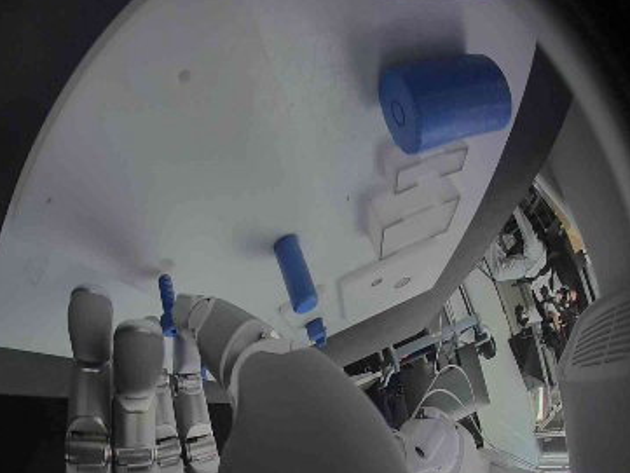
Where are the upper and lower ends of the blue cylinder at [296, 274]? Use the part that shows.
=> [283, 237] and [308, 311]
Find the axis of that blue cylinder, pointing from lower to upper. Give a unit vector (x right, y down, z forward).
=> x=-0.37, y=-0.73, z=0.57
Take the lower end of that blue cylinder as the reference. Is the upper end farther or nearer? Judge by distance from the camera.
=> Farther.
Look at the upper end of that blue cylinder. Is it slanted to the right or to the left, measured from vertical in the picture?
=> Left.
